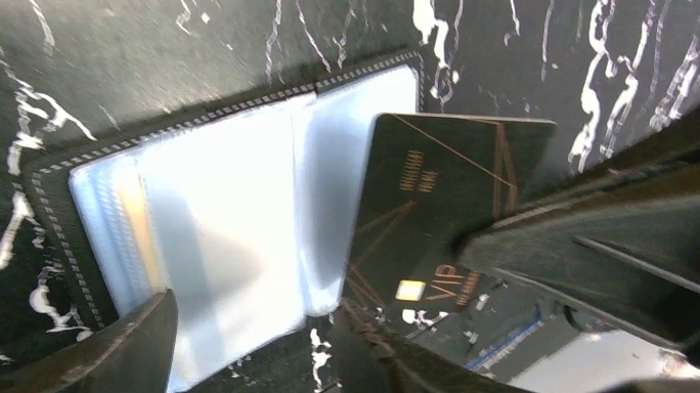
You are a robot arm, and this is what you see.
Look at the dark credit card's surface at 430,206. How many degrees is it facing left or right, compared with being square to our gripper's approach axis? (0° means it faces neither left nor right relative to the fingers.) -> left by 3°
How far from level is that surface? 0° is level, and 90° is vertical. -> 35°
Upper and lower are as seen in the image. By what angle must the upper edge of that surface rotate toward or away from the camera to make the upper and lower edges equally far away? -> turn it away from the camera by 33°
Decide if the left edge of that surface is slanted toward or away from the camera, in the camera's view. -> toward
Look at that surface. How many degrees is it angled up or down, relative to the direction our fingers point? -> up by 13°
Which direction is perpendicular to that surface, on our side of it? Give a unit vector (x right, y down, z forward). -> (0.11, 0.51, -0.85)
